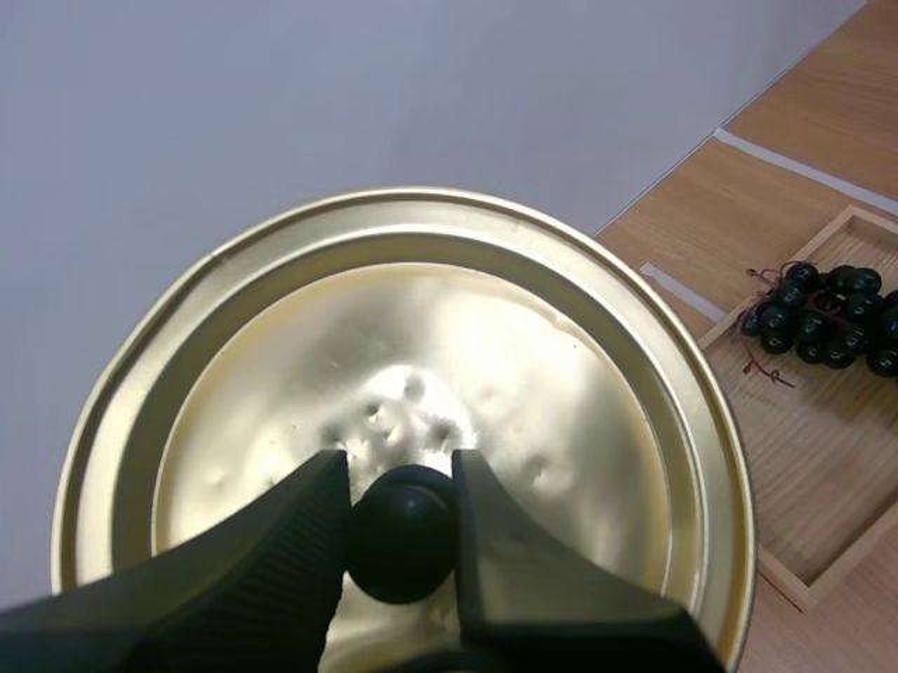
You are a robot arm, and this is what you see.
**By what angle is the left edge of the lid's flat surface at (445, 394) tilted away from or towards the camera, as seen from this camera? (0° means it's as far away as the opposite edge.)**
4° away

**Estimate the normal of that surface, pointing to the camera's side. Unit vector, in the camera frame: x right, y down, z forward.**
(-0.06, -0.13, -0.99)

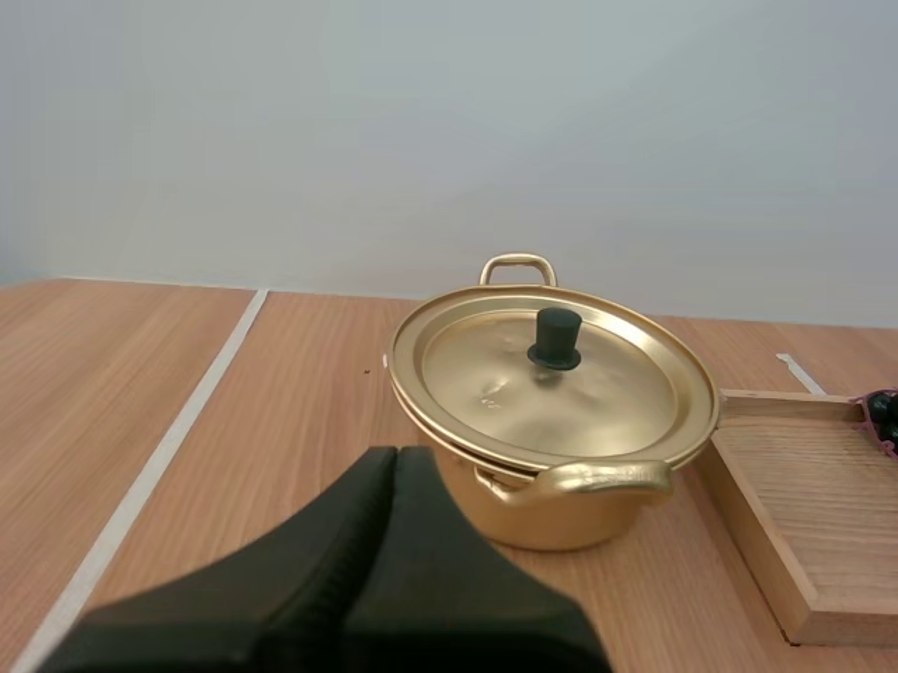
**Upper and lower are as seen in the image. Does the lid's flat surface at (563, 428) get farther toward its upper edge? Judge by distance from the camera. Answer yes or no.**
yes

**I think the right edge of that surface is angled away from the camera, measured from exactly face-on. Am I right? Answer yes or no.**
yes

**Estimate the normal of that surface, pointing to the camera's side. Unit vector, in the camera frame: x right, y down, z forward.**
(0.07, -0.85, -0.52)

